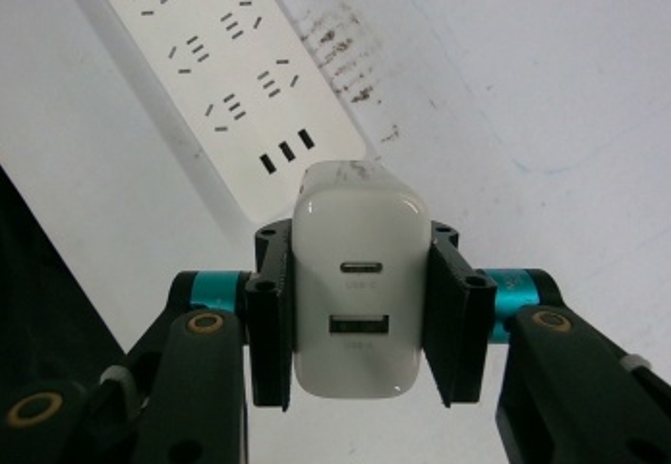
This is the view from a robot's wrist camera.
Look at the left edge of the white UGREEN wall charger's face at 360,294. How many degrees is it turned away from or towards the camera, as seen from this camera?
6° towards.
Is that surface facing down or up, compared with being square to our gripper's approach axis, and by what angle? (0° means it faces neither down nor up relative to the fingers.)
2° up.
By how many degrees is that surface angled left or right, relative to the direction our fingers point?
1° left.
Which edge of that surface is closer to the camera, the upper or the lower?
Upper.
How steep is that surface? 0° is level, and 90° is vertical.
12°.
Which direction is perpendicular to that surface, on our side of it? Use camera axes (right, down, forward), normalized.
[0.04, 0.27, -0.96]
